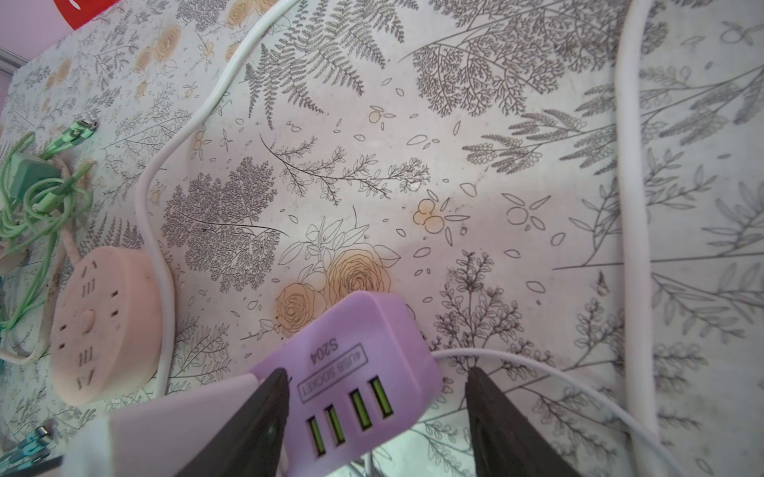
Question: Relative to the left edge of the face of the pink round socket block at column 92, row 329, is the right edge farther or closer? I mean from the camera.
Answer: closer

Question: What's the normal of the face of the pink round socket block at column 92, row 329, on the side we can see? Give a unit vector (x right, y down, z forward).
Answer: [-0.36, -0.18, -0.92]

